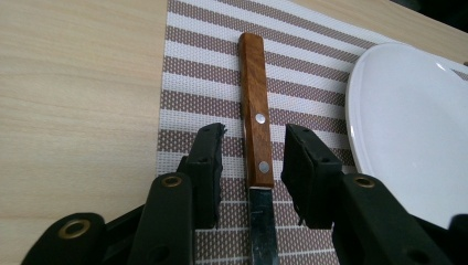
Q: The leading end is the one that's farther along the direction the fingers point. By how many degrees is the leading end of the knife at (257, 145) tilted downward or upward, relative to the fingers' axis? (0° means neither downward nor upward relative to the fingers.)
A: Up by 54°
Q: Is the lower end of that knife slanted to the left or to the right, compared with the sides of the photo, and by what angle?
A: Right by 4°
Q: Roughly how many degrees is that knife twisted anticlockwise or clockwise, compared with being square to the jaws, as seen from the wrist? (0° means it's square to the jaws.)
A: Anticlockwise by 2°
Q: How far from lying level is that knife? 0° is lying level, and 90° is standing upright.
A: 4°
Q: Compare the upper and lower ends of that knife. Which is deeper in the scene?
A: Upper
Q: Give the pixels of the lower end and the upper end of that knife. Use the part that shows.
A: (265, 264) and (250, 32)
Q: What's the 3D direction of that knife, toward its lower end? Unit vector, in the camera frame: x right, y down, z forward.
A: x=0.03, y=0.95, z=-0.32
